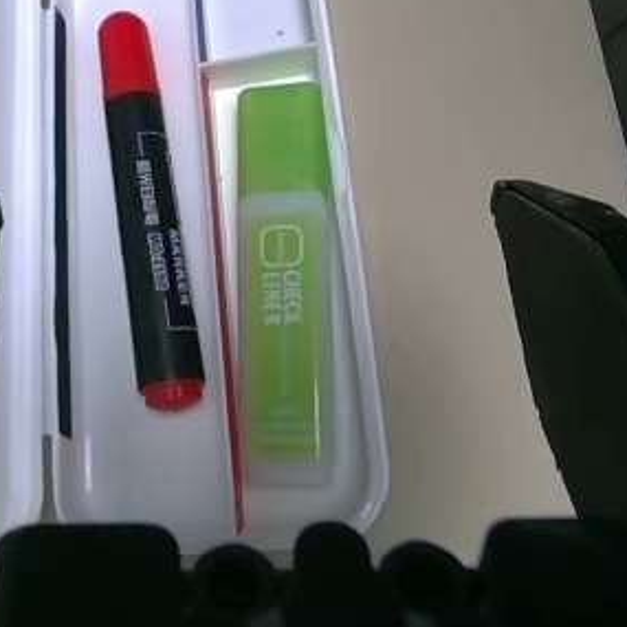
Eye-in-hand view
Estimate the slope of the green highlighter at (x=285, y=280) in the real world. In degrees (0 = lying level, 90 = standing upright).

1°

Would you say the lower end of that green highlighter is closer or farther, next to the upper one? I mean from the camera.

closer

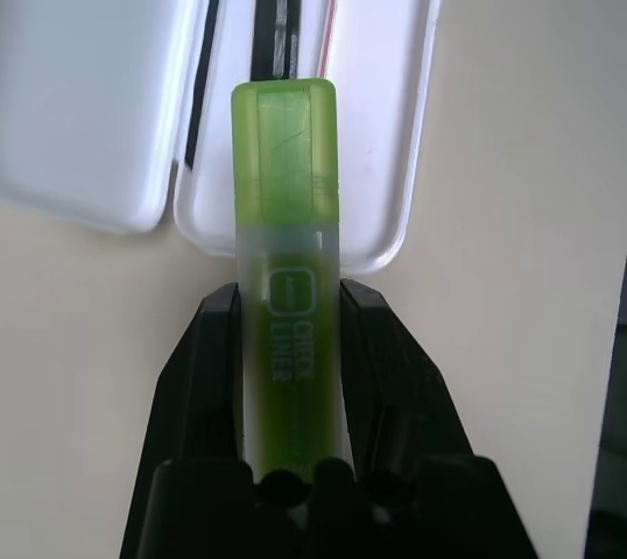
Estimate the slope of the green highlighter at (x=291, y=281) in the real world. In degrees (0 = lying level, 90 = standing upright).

9°

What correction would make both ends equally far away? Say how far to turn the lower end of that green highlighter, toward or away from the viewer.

turn it toward the viewer by 5°

